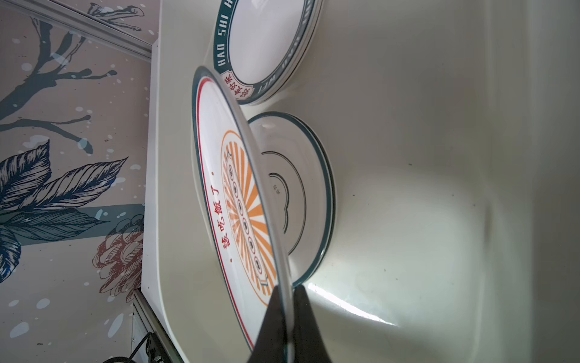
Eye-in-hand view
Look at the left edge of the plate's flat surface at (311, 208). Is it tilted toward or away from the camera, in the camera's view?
away
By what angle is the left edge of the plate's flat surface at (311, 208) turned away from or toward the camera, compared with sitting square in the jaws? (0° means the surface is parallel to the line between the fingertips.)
57° away
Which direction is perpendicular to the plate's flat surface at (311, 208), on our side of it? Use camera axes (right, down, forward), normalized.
(-0.83, -0.01, -0.55)
